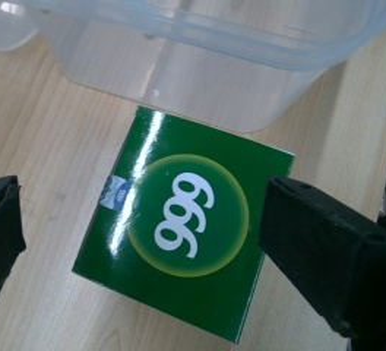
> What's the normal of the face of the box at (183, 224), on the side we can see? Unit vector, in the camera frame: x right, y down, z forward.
[0.15, -0.23, -0.96]
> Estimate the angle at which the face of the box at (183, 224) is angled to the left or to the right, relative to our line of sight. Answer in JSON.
{"direction": "right", "degrees": 7}
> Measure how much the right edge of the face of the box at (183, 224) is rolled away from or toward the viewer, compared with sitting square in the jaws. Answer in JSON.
{"direction": "toward", "degrees": 6}
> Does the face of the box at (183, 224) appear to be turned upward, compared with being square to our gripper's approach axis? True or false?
True.
